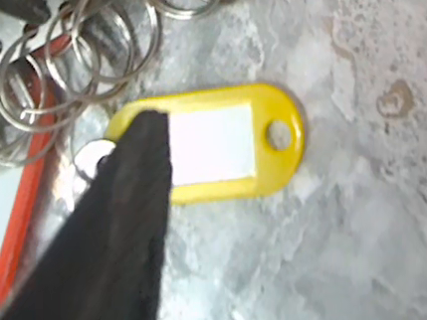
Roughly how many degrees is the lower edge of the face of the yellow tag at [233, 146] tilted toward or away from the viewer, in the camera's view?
Away from the viewer by 6°.
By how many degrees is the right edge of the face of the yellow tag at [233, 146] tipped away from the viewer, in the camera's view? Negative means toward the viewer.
-13
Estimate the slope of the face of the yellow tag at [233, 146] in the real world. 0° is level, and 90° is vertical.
1°.
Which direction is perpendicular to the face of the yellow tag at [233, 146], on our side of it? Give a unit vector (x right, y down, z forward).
[-0.24, 0.12, -0.96]
